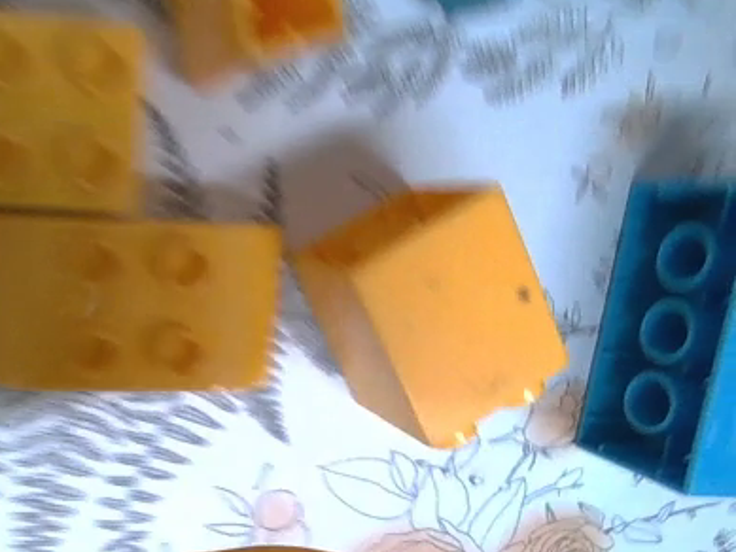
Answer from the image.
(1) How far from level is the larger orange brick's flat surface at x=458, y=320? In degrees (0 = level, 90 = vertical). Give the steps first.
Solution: Normal (right, down, forward): [0.43, 0.11, -0.89]
Up: [0.44, 0.11, -0.89]
Result: 0 degrees.
